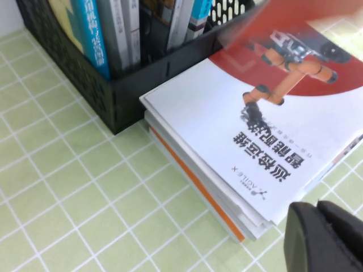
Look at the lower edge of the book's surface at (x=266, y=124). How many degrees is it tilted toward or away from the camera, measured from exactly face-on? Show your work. Normal (right, down, forward): x=0.05, y=-0.54, z=-0.84
Result: toward by 36°
